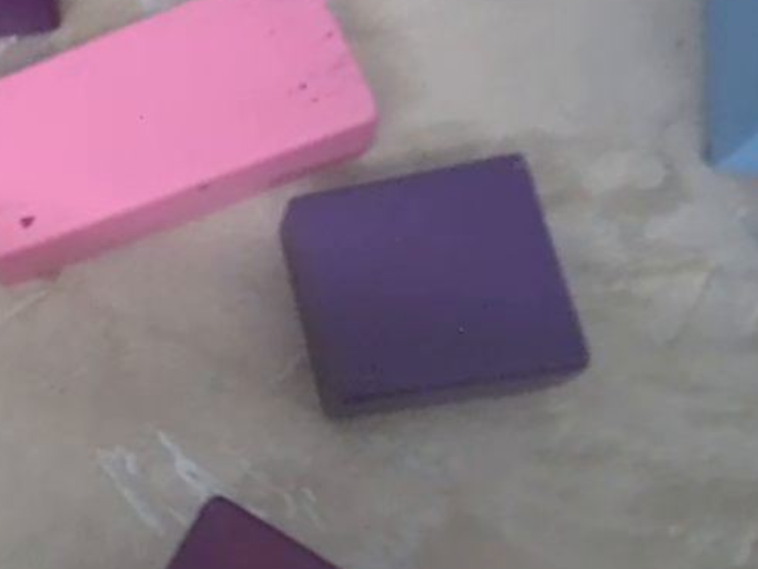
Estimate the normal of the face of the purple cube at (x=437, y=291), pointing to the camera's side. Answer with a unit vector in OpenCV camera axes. x=0.17, y=-0.28, z=-0.95
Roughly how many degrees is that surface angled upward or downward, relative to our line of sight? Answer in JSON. {"direction": "up", "degrees": 16}
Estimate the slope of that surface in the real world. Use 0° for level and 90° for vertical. 2 deg
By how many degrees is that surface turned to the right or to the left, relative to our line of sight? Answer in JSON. {"direction": "right", "degrees": 12}
